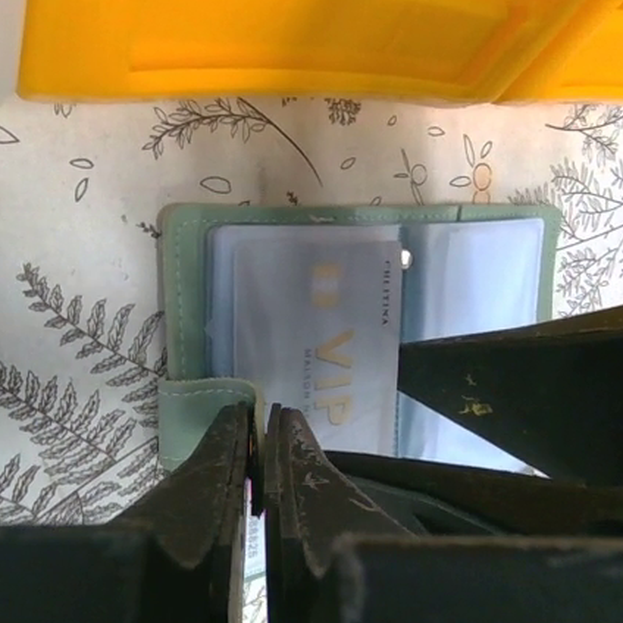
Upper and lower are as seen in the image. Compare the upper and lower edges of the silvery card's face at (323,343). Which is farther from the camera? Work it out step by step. Normal (right, down, forward): (0.57, 0.14, -0.81)
Result: lower
